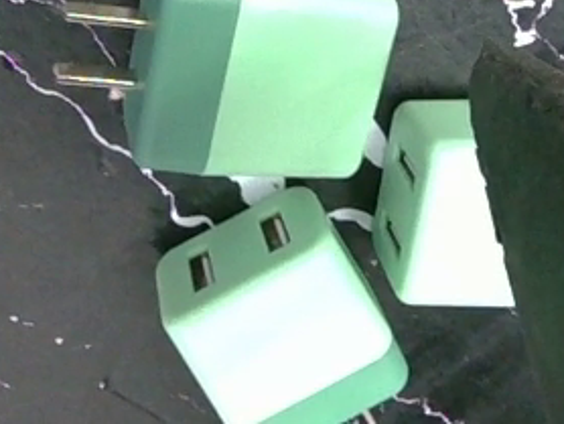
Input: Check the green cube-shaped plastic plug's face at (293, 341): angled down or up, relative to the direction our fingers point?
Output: up
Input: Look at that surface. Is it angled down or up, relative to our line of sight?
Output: down
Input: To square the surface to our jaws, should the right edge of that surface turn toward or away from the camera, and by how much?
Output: turn it toward the camera by 10 degrees
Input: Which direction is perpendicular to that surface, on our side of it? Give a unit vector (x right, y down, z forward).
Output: x=0.22, y=0.48, z=-0.85
